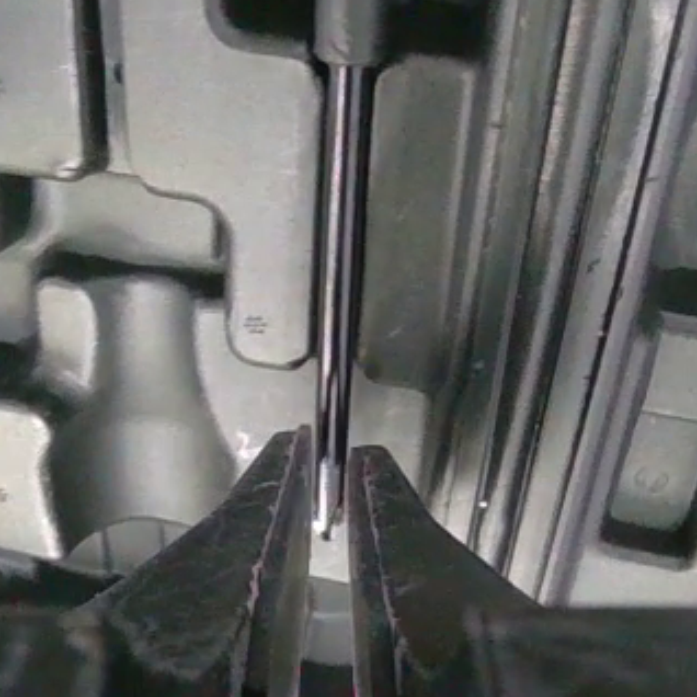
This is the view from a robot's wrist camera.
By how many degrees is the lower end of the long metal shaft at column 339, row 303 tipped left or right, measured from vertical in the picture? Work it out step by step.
Ends: lower column 327, row 536; upper column 350, row 65
Result: left by 3°
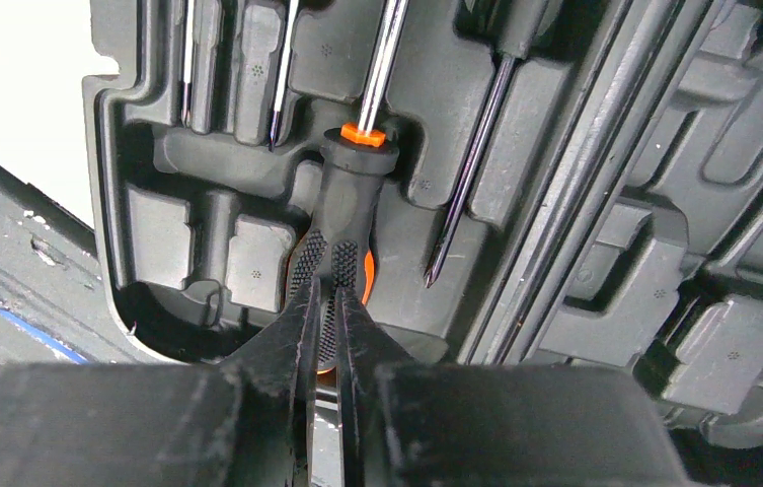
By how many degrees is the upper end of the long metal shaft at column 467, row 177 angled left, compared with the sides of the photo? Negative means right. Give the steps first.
Ends: upper column 510, row 55; lower column 427, row 287
Result: -20
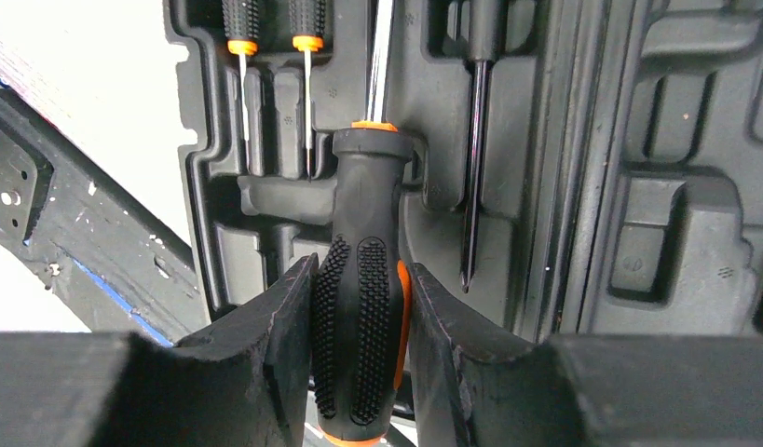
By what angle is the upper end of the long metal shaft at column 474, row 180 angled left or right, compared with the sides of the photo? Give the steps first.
Ends: upper column 482, row 61; lower column 466, row 292
Result: right by 4°
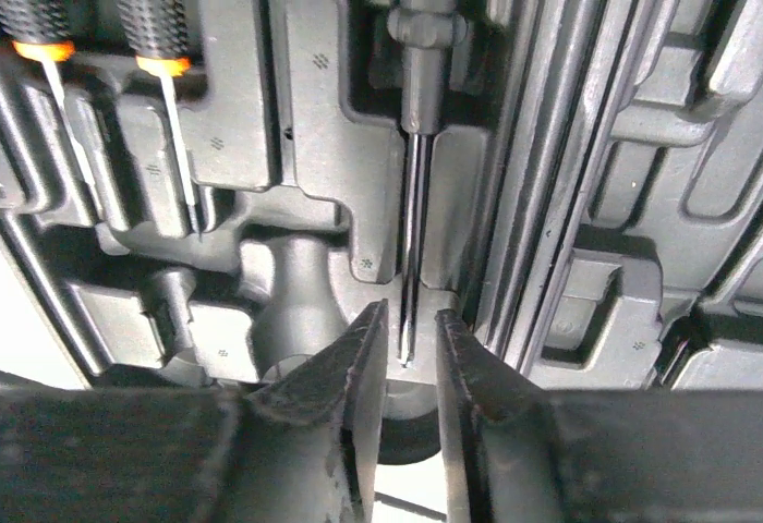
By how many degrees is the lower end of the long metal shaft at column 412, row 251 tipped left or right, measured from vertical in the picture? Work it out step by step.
Ends: lower column 405, row 366; upper column 419, row 134
Result: left by 3°
